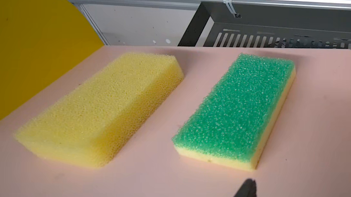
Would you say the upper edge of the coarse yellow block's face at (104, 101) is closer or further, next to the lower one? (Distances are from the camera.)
further
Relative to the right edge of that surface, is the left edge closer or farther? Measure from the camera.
farther
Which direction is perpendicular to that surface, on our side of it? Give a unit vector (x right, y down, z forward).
[-0.36, -0.70, -0.61]
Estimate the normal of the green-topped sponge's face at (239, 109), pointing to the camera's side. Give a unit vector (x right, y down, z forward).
[-0.39, -0.70, -0.60]
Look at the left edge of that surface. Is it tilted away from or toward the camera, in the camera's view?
away from the camera
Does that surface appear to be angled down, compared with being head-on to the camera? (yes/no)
no
